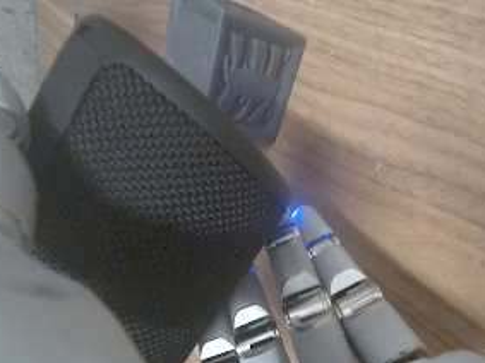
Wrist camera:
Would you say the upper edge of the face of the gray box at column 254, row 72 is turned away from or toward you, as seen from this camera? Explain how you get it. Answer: Normal (right, down, forward): x=0.52, y=0.44, z=-0.73
Result: toward me
